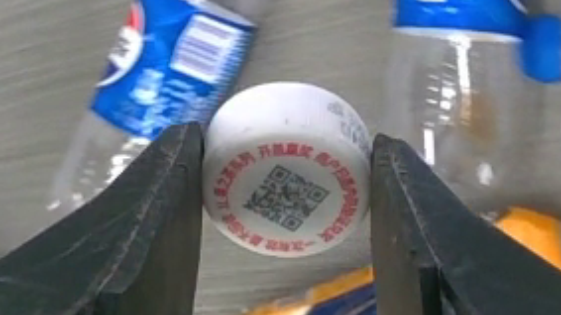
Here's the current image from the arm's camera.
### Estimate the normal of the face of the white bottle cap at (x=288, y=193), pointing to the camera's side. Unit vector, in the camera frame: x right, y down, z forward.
[0.00, 0.57, -0.82]

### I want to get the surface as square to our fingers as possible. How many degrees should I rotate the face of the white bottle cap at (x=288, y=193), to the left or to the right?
turn it 2° left

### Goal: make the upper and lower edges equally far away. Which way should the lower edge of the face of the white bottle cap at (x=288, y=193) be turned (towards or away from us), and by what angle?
turn it 37° towards us

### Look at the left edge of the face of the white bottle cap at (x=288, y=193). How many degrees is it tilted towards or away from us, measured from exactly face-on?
1° towards

